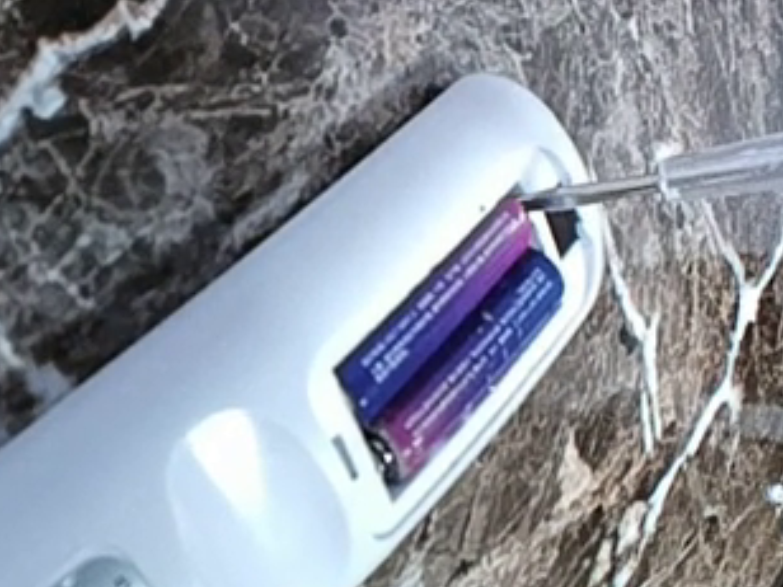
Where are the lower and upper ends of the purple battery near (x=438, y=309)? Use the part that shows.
(x=345, y=402) and (x=528, y=212)

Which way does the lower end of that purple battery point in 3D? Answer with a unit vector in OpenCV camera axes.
[-0.59, 0.55, -0.59]

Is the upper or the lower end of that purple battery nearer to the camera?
lower

